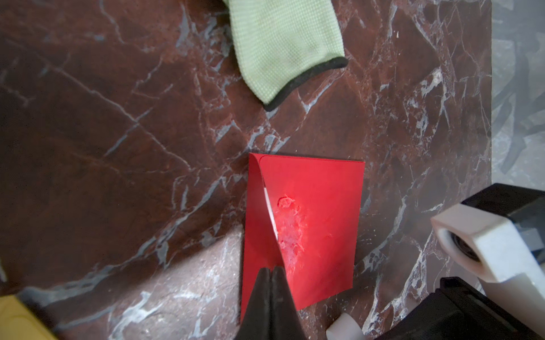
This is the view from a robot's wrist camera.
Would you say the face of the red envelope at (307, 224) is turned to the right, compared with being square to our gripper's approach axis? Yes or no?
Yes
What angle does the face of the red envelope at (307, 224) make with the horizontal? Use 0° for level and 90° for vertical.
1 deg
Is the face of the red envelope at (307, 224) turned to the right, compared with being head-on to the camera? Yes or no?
Yes
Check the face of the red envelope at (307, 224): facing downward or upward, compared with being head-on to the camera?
Downward
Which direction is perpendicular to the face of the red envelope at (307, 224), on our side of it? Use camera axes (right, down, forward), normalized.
[0.49, 0.10, -0.87]
